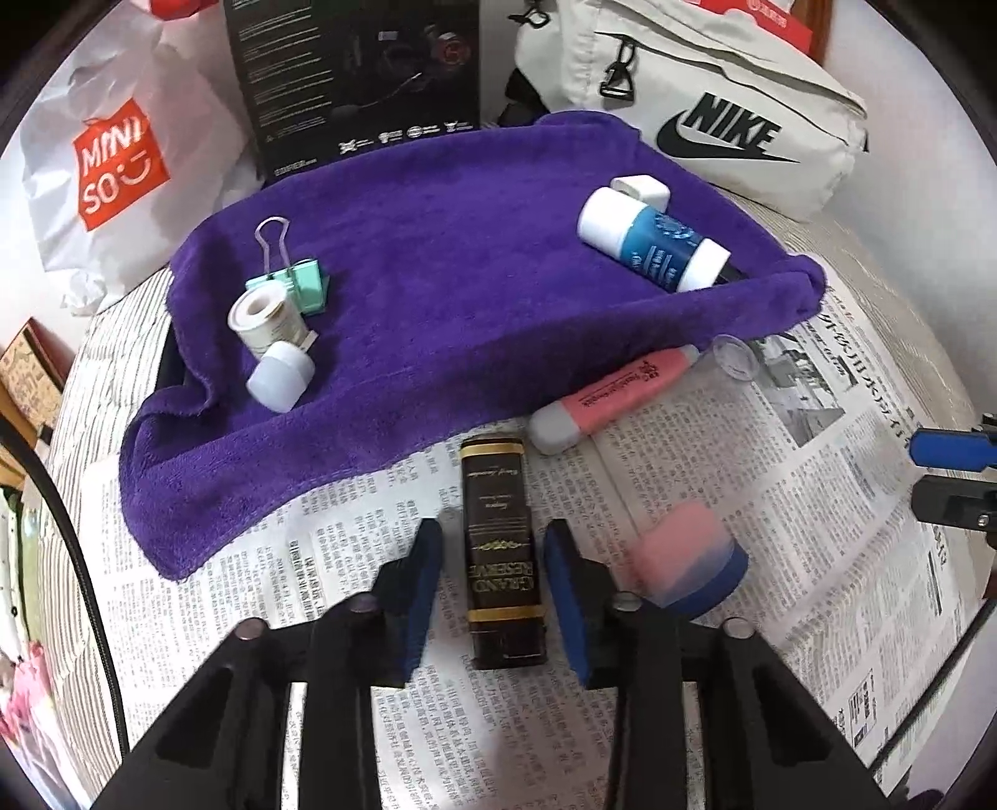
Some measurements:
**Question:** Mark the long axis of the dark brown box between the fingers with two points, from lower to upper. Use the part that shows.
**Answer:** [510, 668] and [490, 435]

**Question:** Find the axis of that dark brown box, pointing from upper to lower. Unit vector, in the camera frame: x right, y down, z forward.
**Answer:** x=0.08, y=0.87, z=-0.49

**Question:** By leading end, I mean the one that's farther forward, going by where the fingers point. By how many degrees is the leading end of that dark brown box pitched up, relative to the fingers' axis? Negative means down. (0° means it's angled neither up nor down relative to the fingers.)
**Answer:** 49

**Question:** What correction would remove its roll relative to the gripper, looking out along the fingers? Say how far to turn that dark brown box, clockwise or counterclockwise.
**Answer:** Turn it 6 deg clockwise.

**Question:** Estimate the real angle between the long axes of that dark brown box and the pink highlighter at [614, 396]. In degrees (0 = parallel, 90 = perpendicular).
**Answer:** 63 deg.

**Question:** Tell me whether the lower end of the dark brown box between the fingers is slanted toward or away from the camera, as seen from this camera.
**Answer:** Toward the camera.

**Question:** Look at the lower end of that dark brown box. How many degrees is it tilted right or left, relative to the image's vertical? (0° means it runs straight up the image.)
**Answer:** 5 deg right.

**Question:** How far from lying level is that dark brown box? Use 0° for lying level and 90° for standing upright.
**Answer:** 0 deg.

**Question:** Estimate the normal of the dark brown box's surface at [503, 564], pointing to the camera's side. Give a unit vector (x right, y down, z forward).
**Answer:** x=-0.01, y=-0.49, z=-0.87

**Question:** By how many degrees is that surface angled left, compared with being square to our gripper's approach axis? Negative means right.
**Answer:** 3

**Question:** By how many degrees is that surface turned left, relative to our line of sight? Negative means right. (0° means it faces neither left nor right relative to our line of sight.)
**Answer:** 0

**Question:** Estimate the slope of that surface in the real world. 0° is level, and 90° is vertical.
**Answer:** 1 deg.

